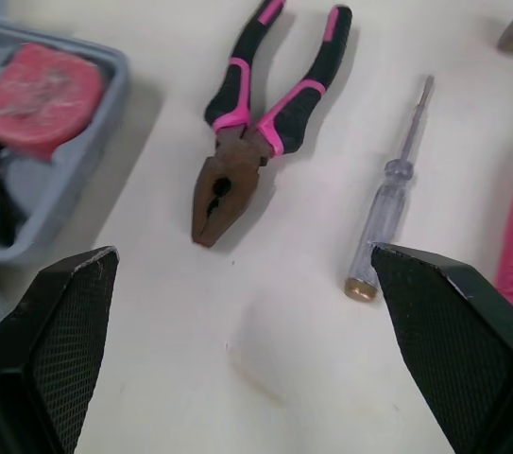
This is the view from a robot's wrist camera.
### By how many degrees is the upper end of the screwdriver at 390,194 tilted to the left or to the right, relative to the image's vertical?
Right by 21 degrees.

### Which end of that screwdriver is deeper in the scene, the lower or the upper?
Upper.

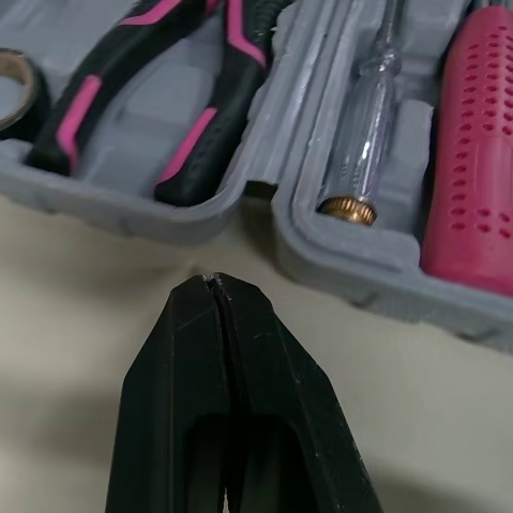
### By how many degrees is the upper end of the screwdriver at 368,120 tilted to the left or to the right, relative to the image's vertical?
Right by 14 degrees.

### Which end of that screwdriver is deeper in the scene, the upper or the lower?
Upper.

